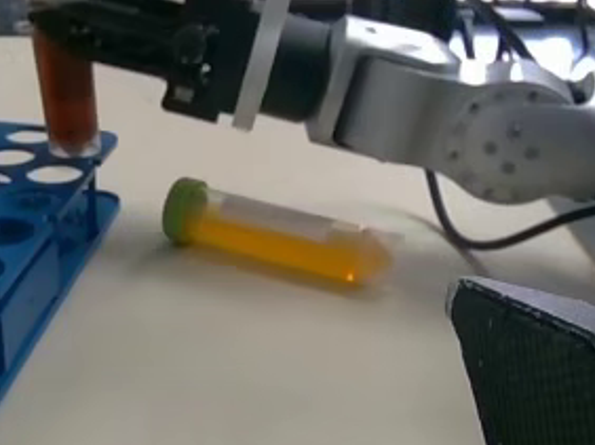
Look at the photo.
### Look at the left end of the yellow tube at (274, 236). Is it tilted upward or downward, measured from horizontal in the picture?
Up

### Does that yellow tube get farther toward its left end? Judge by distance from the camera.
Yes

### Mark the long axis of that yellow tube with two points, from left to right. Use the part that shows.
(164, 207) and (389, 268)

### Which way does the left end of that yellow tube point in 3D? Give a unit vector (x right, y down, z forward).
(-0.93, -0.25, 0.27)

